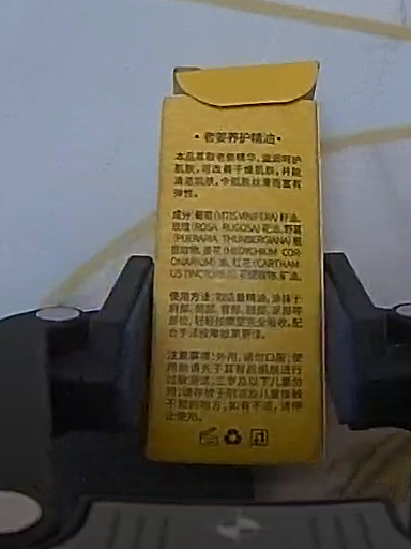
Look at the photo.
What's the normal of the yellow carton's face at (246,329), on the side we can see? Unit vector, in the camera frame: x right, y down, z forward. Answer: x=-0.03, y=-0.11, z=-0.99
